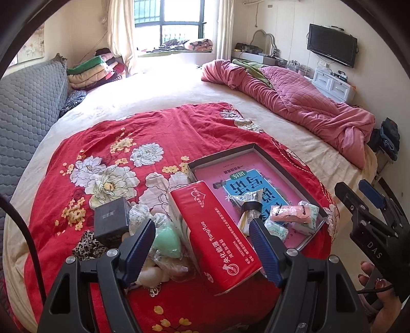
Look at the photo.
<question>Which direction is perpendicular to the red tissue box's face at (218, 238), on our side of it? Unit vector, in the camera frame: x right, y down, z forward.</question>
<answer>[0.10, -0.75, -0.66]</answer>
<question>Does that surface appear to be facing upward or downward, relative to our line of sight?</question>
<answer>Up</answer>
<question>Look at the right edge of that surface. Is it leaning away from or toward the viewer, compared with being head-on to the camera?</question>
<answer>Away</answer>
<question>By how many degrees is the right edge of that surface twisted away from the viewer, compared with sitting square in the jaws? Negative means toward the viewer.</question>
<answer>5</answer>
